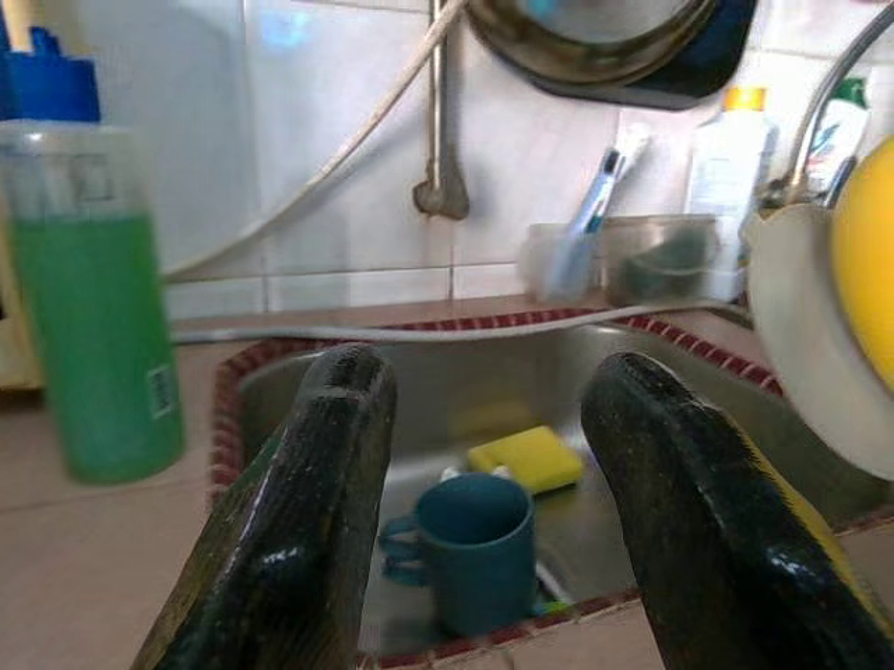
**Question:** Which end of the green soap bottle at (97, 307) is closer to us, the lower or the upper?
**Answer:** the upper end

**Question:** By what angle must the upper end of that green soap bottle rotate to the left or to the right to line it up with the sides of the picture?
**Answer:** turn it to the right by 12 deg

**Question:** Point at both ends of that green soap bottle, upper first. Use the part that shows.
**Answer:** (57, 121) and (133, 479)

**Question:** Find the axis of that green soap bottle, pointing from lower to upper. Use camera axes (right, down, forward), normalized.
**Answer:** [0.02, -0.93, -0.35]

